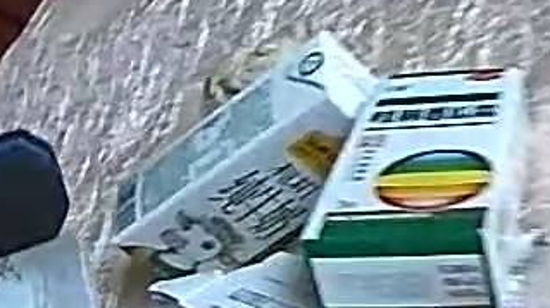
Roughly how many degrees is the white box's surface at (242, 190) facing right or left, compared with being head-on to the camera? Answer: Left by 4°
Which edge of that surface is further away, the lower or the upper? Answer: Lower
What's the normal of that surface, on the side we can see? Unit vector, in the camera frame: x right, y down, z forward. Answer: x=-0.03, y=0.67, z=-0.74
